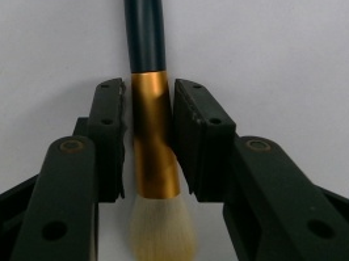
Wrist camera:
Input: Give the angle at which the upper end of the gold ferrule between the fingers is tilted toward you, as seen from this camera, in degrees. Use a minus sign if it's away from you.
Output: 14
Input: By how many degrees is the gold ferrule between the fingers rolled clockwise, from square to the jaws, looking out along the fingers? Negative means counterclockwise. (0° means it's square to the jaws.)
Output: -6
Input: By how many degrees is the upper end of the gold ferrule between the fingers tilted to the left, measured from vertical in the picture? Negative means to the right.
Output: 6
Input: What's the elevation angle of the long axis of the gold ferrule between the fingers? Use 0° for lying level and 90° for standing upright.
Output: 2 deg
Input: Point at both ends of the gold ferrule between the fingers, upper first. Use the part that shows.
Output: column 147, row 72 and column 159, row 198
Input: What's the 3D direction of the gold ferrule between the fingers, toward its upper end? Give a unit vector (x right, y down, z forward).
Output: (-0.08, -0.97, -0.22)
